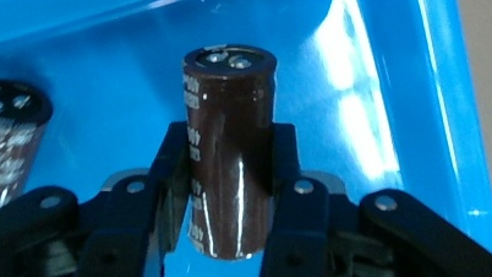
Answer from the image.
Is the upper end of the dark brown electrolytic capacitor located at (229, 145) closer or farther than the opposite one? Closer.
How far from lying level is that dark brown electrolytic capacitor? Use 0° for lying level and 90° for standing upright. 5°.
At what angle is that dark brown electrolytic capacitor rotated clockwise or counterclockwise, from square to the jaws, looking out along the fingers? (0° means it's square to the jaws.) 2° clockwise.
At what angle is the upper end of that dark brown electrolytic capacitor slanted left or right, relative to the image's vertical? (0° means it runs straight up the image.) 0°.
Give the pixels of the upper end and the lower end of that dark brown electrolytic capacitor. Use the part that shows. (230, 44) and (228, 258)
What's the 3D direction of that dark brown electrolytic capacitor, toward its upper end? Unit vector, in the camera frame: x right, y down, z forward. [0.01, -0.90, -0.43]
